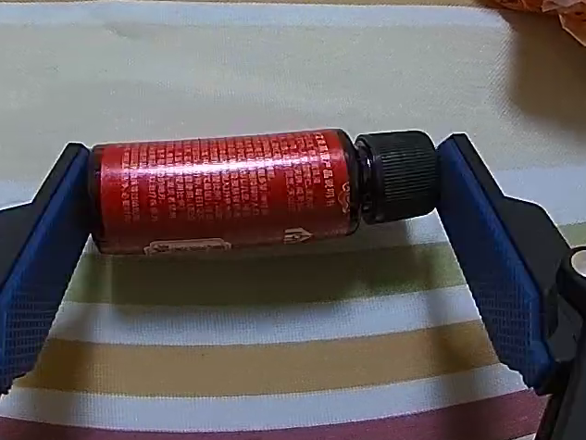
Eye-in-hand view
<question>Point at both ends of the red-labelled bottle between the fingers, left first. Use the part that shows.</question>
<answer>(88, 202) and (438, 171)</answer>
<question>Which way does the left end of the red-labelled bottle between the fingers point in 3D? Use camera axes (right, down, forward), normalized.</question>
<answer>(-0.99, 0.10, -0.12)</answer>
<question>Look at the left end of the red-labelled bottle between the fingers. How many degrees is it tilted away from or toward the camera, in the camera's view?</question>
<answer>Toward the camera by 5°.</answer>
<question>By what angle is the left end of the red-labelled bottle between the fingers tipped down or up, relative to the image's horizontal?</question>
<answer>Down by 5°.</answer>
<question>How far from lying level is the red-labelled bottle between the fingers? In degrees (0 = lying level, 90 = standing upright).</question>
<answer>2°.</answer>
